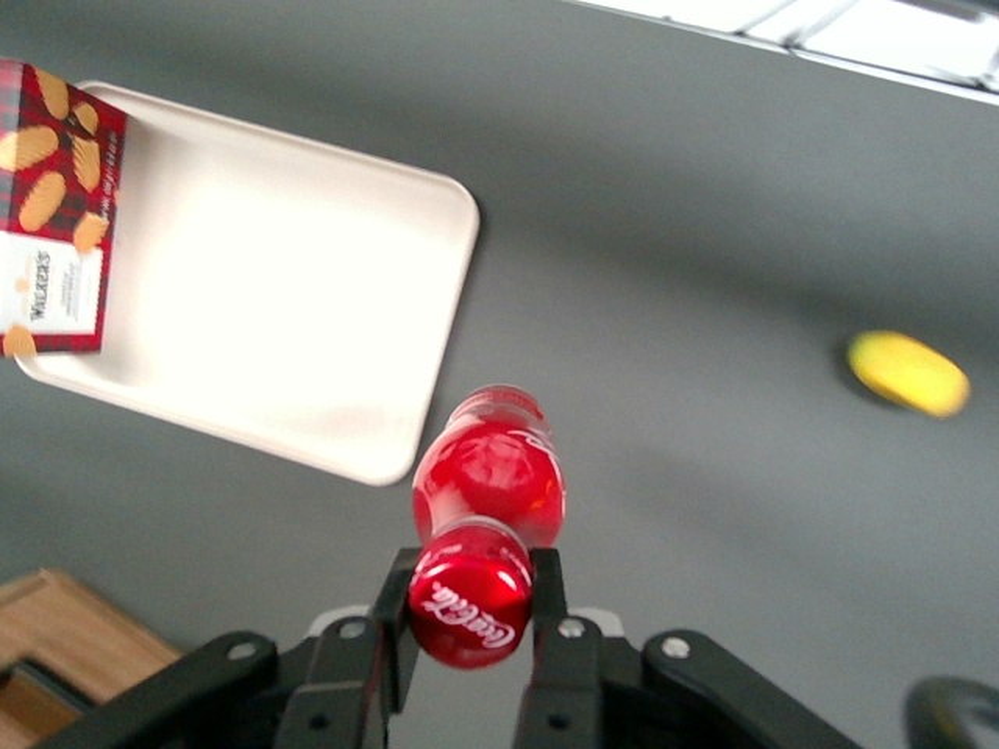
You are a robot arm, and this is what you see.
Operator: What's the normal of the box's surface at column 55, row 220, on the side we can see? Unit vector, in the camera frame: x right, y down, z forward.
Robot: [0.98, 0.19, -0.04]
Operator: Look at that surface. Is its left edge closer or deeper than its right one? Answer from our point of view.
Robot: Closer.
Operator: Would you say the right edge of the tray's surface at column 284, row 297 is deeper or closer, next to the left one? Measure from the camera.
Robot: Closer.
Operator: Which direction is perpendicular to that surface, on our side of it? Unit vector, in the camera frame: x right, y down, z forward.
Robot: [-0.07, 0.07, -0.99]
